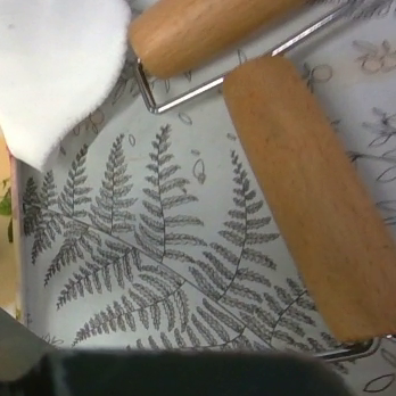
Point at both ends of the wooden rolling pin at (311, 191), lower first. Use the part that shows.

(376, 338) and (253, 59)

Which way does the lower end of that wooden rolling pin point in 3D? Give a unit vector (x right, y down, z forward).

(0.27, 0.92, -0.29)

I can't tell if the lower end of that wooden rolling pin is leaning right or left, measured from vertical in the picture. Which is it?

Right.

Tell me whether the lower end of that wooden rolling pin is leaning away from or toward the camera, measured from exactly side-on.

Toward the camera.

